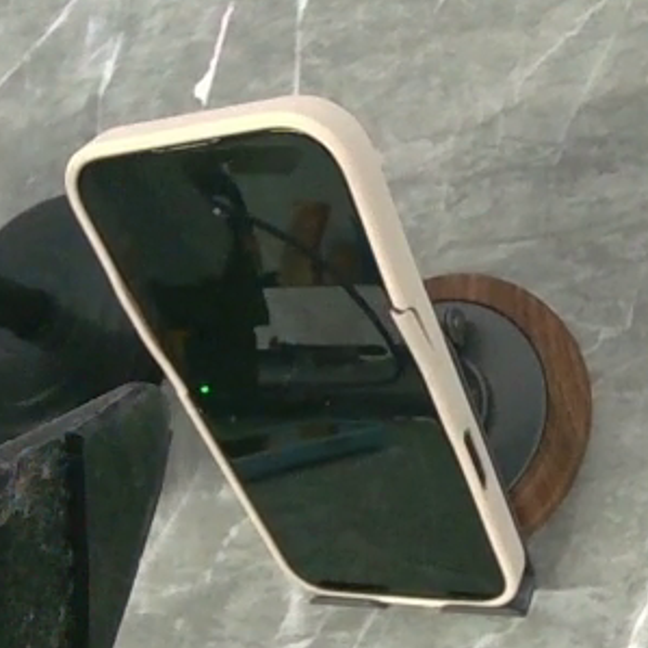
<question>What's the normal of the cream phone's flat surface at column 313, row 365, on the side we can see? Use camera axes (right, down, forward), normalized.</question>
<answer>(-0.38, 0.60, -0.71)</answer>
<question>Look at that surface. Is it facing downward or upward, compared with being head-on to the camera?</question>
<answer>downward</answer>
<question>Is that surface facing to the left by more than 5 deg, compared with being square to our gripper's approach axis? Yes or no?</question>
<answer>yes</answer>
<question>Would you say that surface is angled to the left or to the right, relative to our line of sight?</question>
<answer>to the left</answer>
